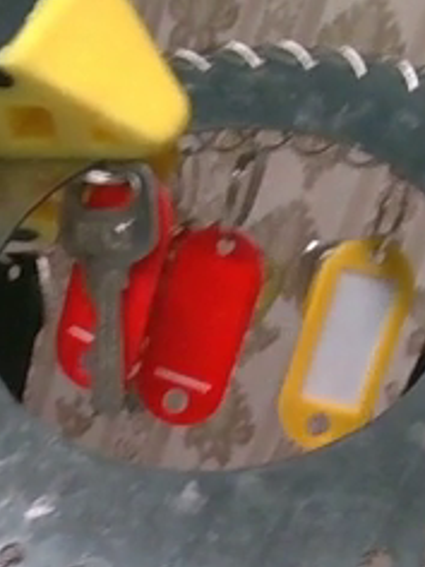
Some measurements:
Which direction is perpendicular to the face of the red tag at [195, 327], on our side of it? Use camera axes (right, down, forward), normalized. x=0.04, y=0.20, z=-0.98
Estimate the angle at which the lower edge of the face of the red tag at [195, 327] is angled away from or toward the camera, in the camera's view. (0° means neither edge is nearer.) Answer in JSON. {"direction": "away", "degrees": 14}
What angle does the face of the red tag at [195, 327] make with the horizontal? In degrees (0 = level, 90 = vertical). 86°
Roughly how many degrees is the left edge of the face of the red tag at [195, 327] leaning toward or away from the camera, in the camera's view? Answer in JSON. {"direction": "toward", "degrees": 1}
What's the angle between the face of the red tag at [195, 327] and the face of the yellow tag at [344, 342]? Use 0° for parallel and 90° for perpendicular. 28°
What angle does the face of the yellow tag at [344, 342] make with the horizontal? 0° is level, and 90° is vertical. 90°
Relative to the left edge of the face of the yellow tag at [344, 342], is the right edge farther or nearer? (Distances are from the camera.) nearer
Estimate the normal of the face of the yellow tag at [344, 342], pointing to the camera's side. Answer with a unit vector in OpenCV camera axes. x=-0.38, y=-0.03, z=-0.92
